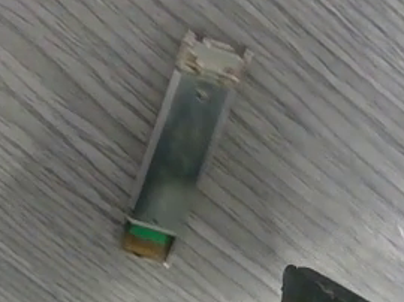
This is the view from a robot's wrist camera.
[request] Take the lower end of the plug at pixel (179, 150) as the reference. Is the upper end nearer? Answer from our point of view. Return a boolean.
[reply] true
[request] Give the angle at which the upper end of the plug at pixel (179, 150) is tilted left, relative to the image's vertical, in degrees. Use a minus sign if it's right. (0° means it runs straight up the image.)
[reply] -19
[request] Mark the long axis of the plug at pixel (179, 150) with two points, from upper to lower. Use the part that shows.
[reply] (217, 39) and (141, 258)
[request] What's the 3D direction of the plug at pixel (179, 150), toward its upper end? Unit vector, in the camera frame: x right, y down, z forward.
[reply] (0.32, -0.91, -0.25)
